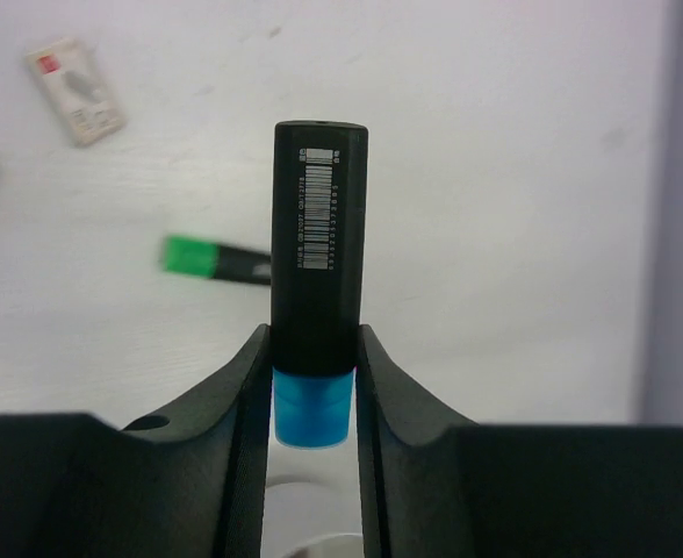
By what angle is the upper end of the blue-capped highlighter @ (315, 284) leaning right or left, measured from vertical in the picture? Right by 2°.
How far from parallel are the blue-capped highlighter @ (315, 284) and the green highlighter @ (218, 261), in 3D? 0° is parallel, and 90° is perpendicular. 73°.
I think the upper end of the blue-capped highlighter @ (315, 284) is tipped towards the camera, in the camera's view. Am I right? Yep.
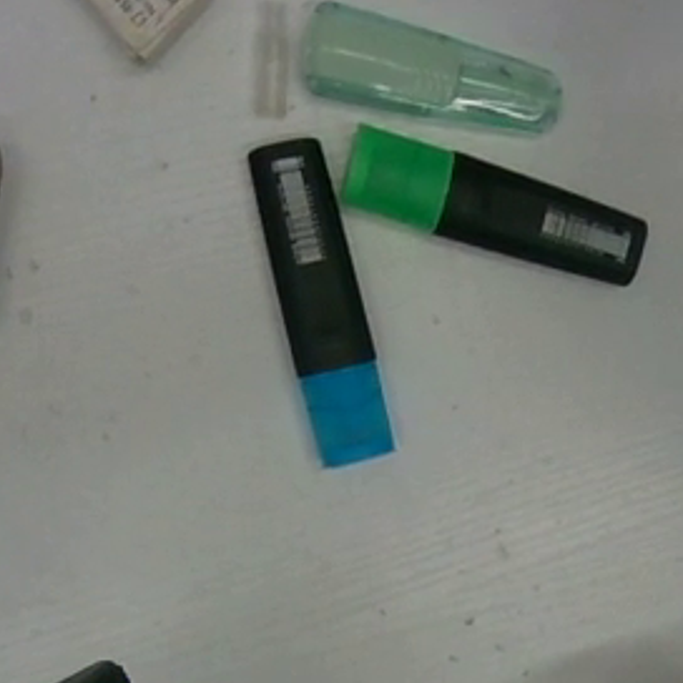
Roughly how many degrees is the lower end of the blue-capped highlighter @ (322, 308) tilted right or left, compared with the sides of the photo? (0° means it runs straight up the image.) Right by 13°.
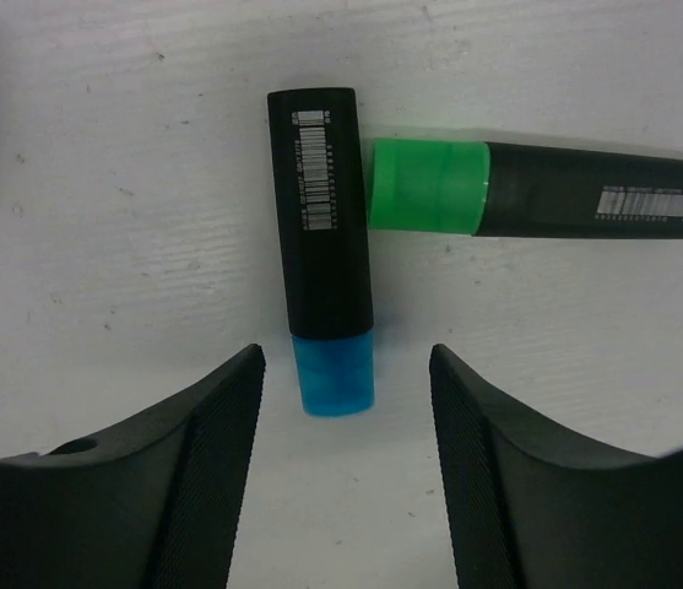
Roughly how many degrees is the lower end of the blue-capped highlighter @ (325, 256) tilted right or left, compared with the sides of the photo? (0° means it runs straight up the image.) Right by 6°.
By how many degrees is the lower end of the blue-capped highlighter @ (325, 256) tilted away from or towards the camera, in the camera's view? Away by 20°.
